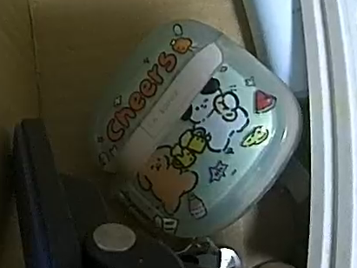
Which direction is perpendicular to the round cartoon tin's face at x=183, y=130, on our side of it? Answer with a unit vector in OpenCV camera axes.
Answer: (-0.22, -0.06, -0.97)
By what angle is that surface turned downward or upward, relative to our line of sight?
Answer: upward by 4°
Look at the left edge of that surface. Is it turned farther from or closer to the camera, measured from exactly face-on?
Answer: farther from the camera
